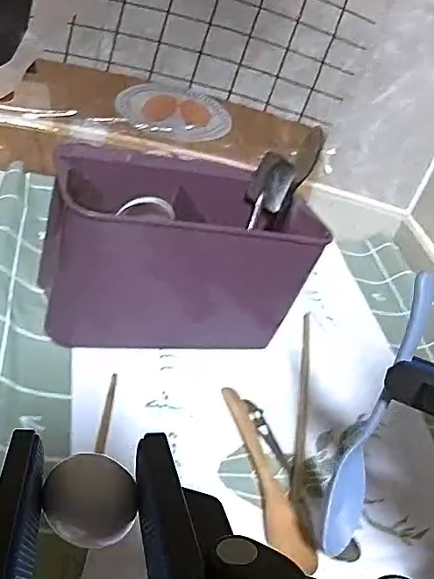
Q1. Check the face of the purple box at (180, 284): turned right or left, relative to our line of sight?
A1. right

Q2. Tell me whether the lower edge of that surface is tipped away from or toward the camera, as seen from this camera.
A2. away

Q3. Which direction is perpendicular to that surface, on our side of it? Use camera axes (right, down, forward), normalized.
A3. (0.32, 0.66, -0.68)

